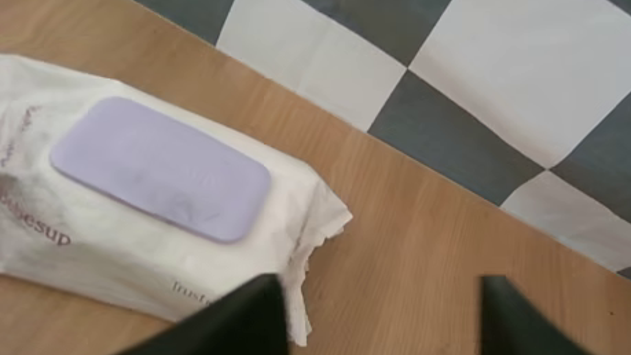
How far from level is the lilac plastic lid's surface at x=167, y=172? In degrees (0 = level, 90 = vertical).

4°.

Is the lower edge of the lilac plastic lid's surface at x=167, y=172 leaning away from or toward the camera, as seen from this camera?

Toward the camera.

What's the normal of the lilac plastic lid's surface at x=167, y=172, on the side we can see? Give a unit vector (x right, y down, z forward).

[0.36, -0.57, -0.74]

